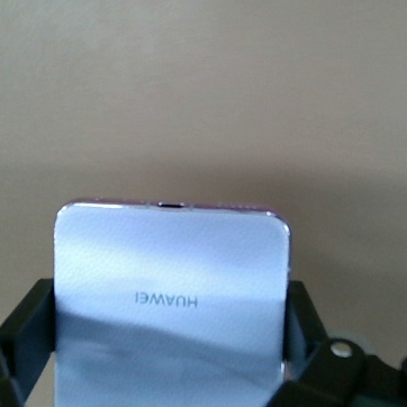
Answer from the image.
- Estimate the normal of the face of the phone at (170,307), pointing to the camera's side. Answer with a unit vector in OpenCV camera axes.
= [-0.03, 0.17, -0.99]
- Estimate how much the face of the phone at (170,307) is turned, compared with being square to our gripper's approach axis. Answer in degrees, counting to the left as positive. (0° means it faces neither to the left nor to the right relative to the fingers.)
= 2
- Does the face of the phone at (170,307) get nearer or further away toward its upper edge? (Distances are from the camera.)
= nearer
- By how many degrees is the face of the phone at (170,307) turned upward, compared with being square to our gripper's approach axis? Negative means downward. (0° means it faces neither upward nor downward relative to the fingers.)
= 5
